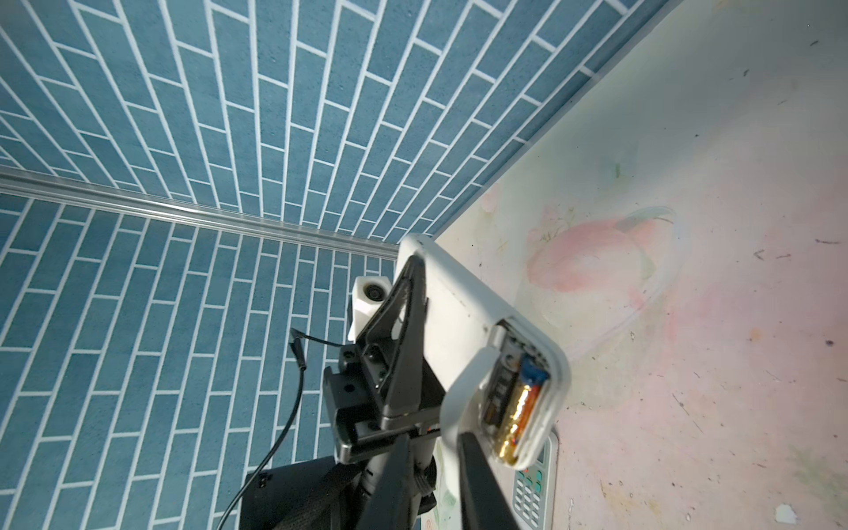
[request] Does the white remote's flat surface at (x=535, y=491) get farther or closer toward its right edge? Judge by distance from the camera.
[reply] closer
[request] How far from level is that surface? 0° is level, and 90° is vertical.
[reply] 2 degrees
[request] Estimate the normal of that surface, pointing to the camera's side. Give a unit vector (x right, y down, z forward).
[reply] x=-0.89, y=-0.14, z=-0.43
